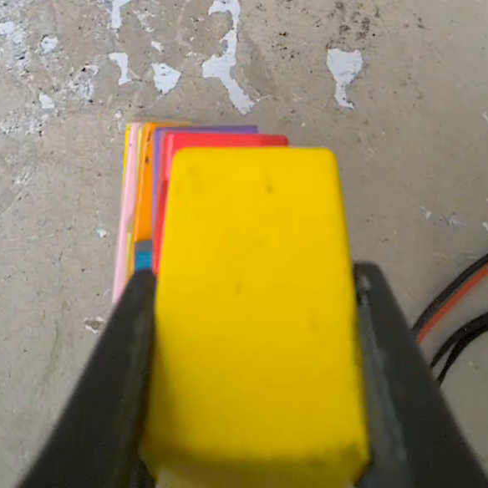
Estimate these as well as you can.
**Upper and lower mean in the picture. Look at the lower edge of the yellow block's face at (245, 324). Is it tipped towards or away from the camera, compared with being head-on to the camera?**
Towards.

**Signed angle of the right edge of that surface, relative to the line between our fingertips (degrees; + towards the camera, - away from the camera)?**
-2

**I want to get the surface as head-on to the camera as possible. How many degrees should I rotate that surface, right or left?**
Turn it left by 3 deg.

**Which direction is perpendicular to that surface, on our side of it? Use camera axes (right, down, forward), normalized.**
(0.05, -0.38, -0.93)

